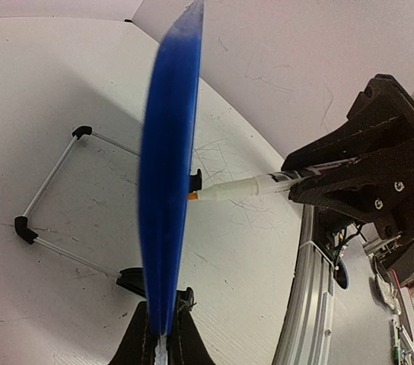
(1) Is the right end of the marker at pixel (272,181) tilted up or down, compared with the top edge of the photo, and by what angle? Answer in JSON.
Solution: {"direction": "up", "degrees": 14}
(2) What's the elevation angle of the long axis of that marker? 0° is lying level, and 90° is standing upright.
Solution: 43 degrees
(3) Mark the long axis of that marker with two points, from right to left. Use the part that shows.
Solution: (356,160) and (188,200)
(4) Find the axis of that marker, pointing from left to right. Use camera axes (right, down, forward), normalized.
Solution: (0.98, -0.21, 0.06)
